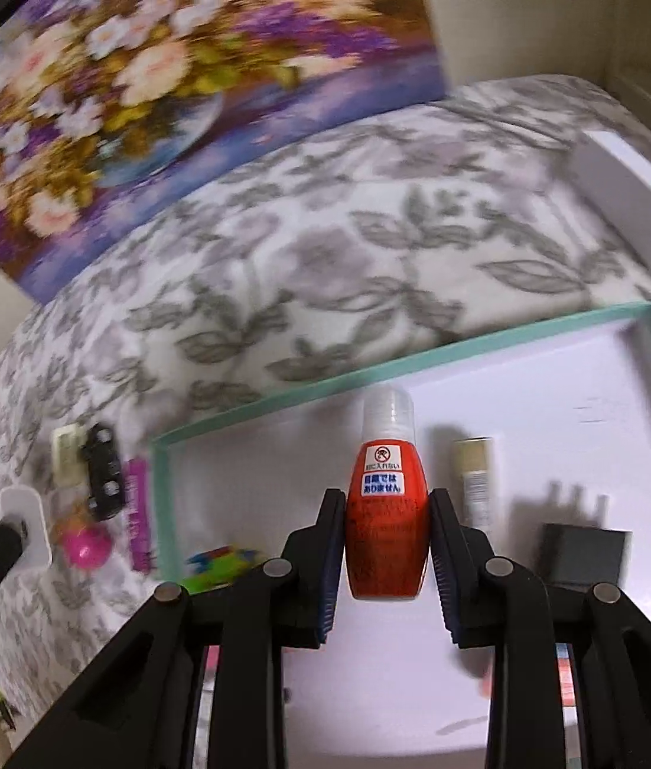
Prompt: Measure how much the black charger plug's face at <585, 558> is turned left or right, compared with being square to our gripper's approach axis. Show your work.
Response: Normal (right, down, forward): [-0.32, -0.38, -0.87]
Fingers: [0.15, -0.20, 0.97]
Result: Left by 13 degrees.

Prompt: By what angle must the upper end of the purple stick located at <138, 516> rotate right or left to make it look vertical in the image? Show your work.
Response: Ends: upper <137, 458>; lower <143, 574>
Result: Turn it right by 3 degrees.

